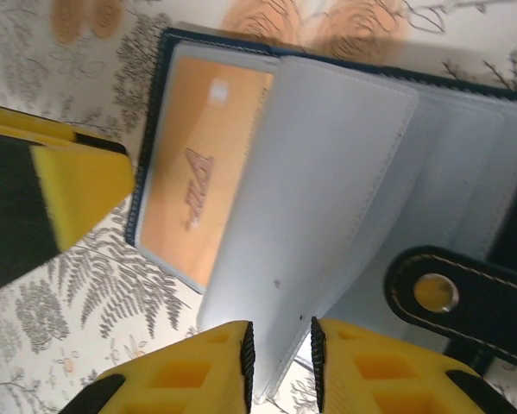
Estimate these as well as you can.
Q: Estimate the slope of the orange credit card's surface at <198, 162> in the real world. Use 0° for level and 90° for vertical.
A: 2°
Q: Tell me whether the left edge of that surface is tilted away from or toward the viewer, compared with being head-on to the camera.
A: away
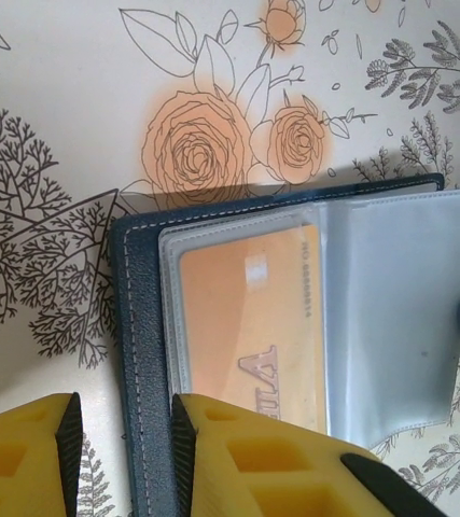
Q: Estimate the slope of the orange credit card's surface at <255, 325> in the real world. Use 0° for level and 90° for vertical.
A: 1°
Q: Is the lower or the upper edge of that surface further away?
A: lower
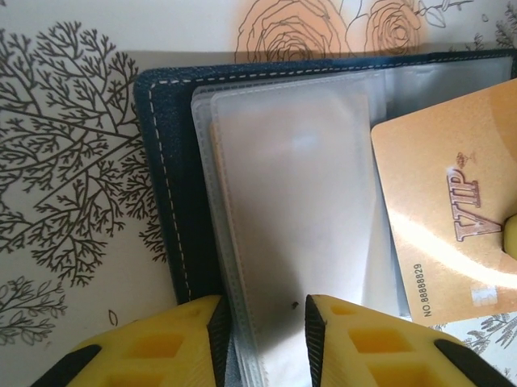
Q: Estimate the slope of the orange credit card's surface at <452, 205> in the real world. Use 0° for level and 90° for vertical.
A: 29°
